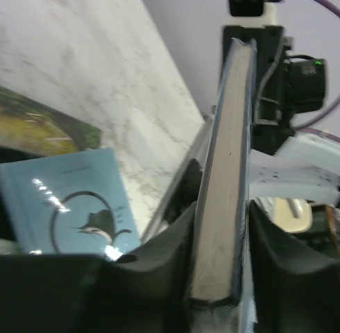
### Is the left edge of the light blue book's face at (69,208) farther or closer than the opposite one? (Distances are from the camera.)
closer

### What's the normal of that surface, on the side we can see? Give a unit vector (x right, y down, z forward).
(0.82, -0.19, -0.54)

